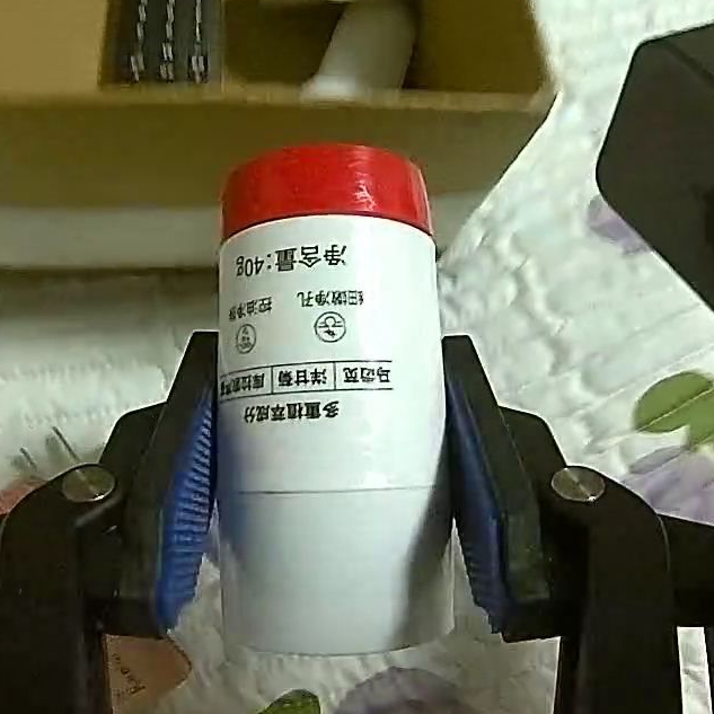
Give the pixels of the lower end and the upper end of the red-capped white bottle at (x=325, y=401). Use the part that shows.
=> (x=329, y=653) and (x=322, y=145)
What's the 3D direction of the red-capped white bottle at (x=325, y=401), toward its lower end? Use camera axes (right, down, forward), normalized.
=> x=0.03, y=0.98, z=-0.17
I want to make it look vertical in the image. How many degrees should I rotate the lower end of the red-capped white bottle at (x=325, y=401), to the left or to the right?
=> Turn it left by 1°
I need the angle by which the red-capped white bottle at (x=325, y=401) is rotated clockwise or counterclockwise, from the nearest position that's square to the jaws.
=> CCW by 1°
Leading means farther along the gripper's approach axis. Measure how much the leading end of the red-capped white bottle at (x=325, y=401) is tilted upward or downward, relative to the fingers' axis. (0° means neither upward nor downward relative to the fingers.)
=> Up by 50°
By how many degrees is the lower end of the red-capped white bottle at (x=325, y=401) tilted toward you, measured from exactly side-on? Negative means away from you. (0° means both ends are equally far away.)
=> 7
